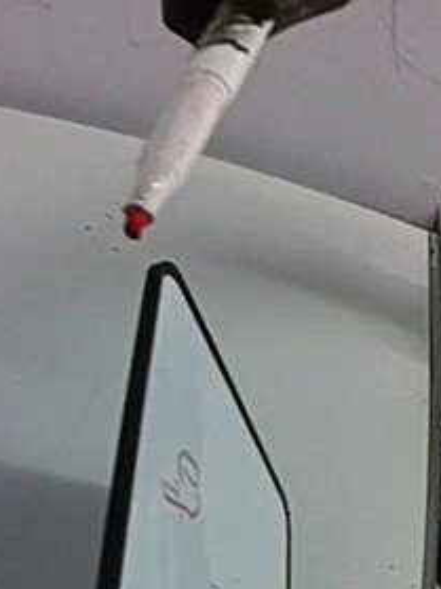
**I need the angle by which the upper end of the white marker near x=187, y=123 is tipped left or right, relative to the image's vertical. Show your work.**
Ends: upper x=247, y=9; lower x=130, y=238
Result: 27° right

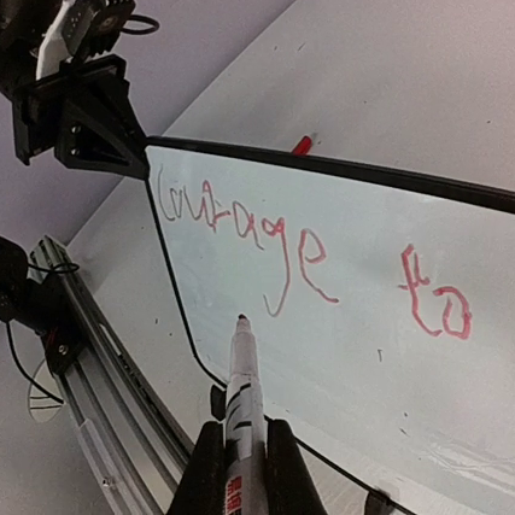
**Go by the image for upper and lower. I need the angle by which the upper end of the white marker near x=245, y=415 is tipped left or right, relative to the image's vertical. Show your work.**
Ends: upper x=244, y=315; lower x=246, y=514
Result: 1° left

